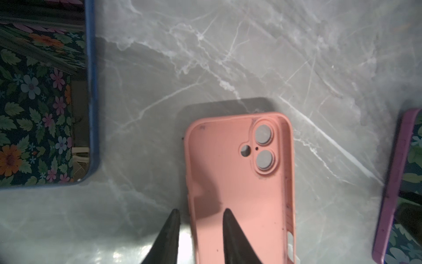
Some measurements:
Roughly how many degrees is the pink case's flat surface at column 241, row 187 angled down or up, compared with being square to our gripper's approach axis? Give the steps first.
Normal (right, down, forward): x=0.28, y=0.09, z=-0.96
Fingers: x=-0.06, y=-0.44, z=0.90
Result: 21° up
